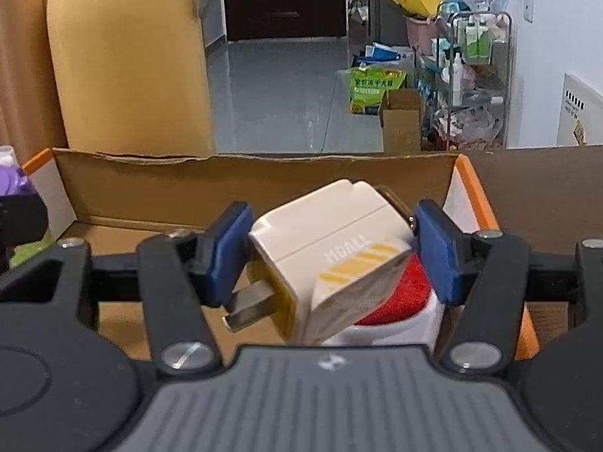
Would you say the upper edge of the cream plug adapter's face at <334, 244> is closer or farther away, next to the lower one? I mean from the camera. farther away
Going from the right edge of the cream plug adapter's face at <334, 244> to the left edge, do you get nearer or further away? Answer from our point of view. nearer
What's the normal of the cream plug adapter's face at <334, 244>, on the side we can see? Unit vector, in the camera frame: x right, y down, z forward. (0.16, -0.59, -0.80)
